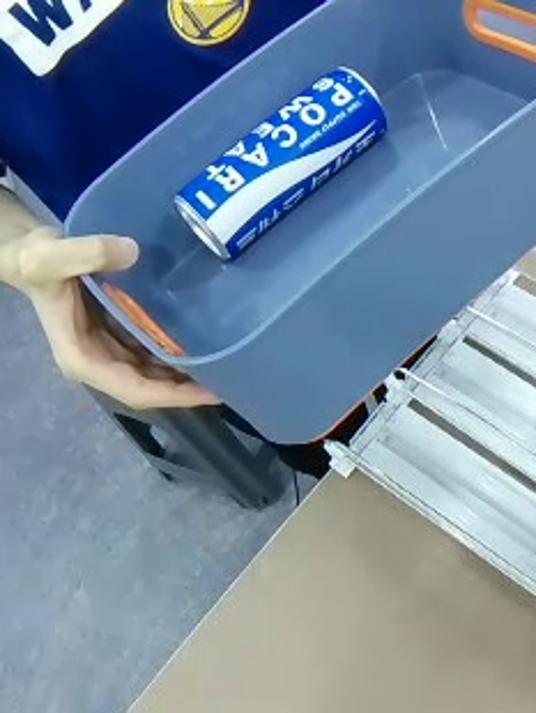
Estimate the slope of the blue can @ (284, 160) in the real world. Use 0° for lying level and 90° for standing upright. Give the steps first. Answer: Ends: right (373, 90); left (198, 234)
Axis, left to right (right, down, forward): x=0.73, y=-0.68, z=0.02
Up: x=-0.37, y=-0.47, z=-0.80
Result: 2 deg.
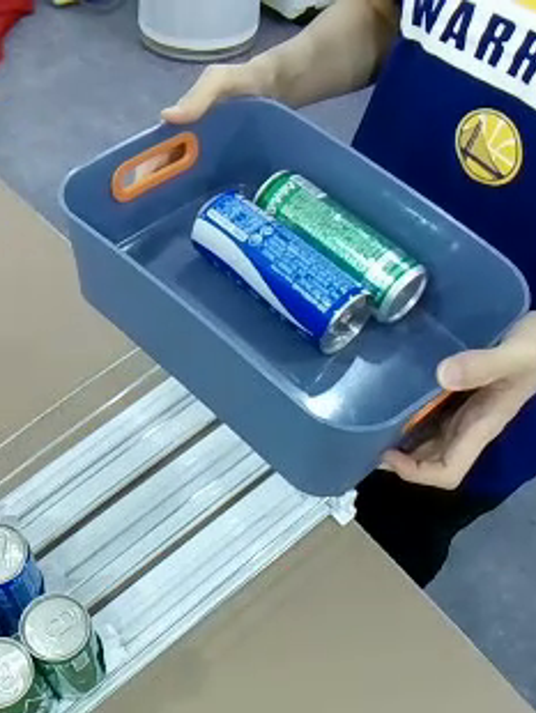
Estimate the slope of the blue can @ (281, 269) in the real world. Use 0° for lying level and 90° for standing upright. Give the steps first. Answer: Ends: right (359, 332); left (201, 208)
Axis, left to right (right, down, forward): x=0.69, y=0.60, z=-0.39
Up: x=0.10, y=-0.60, z=-0.80
Result: 2 deg.
